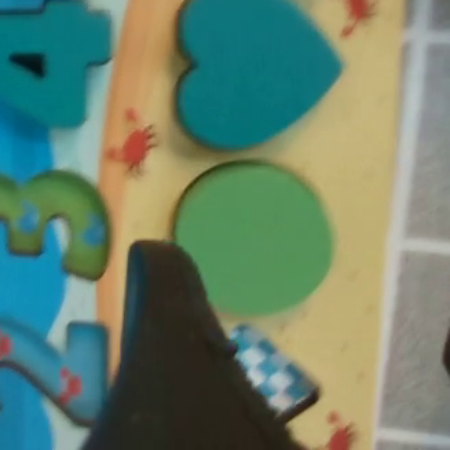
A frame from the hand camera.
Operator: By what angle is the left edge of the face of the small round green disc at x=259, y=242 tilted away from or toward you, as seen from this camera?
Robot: toward me by 7 deg
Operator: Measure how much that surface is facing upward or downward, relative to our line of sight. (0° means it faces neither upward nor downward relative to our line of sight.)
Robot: downward by 14 deg
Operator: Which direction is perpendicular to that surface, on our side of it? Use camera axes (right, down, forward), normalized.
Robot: [0.08, 0.23, -0.97]
